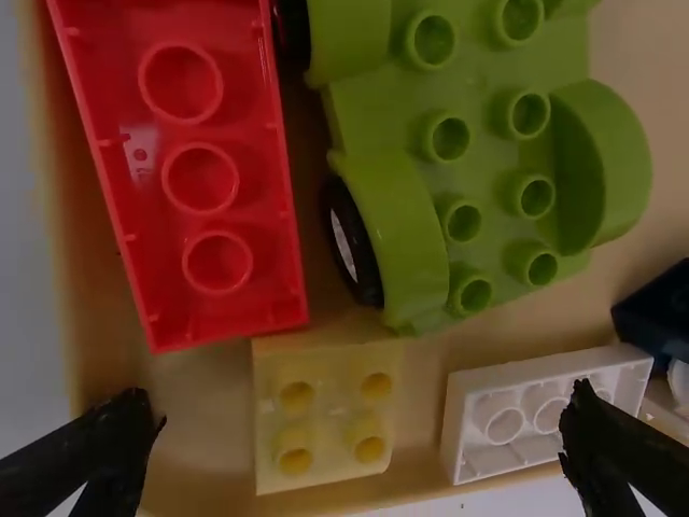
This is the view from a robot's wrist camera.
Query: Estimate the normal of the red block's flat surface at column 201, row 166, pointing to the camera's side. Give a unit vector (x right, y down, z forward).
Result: x=0.17, y=0.30, z=-0.94
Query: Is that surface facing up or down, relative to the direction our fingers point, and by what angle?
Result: 7 degrees up
